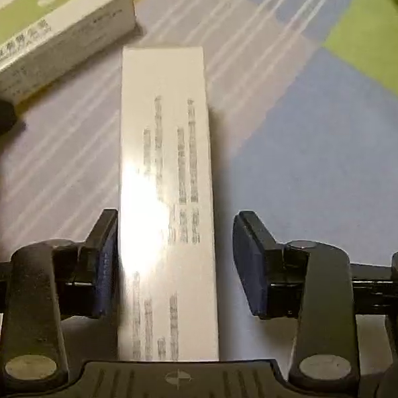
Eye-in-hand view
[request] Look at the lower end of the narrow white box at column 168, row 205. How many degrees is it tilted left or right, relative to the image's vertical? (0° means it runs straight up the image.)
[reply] Right by 3 degrees
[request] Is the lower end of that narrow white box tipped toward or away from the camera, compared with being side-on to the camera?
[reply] Toward
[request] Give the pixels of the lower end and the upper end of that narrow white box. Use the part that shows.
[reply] column 176, row 363 and column 161, row 46
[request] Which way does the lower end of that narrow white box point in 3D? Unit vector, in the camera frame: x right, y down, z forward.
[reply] x=0.06, y=0.98, z=-0.21
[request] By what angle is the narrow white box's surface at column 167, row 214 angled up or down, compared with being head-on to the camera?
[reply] Up by 11 degrees
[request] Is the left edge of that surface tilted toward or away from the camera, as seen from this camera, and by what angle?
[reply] Away by 3 degrees
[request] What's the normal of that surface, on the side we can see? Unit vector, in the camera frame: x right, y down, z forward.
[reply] x=0.00, y=-0.21, z=-0.98
